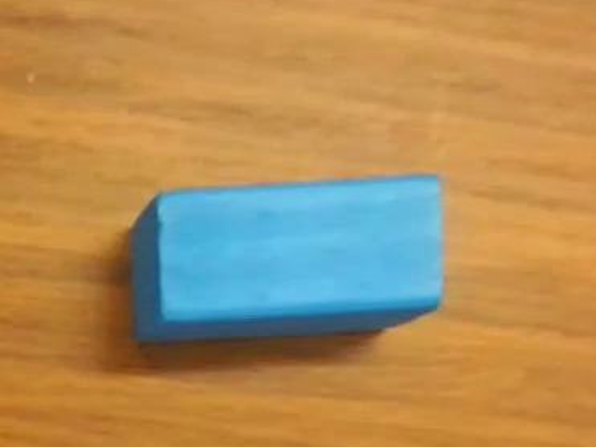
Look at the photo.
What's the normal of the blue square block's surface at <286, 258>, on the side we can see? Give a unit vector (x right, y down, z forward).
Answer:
(0.28, -0.19, -0.94)
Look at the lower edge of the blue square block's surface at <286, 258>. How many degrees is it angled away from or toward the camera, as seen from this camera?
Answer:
Toward by 10°.
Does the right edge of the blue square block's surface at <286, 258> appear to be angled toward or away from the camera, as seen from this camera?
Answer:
Away.
